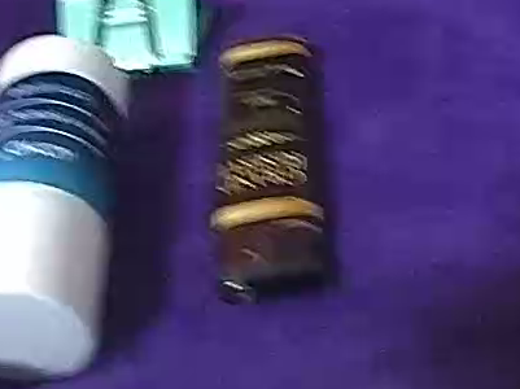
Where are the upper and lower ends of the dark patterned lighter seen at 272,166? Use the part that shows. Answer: 276,37 and 272,296
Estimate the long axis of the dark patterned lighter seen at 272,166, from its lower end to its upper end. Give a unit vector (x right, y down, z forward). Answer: x=0.01, y=-0.75, z=0.66
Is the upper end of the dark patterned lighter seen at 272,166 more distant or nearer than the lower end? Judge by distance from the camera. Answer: more distant
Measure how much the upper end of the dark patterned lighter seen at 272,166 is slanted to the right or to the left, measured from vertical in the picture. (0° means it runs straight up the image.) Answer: to the right by 1 degree
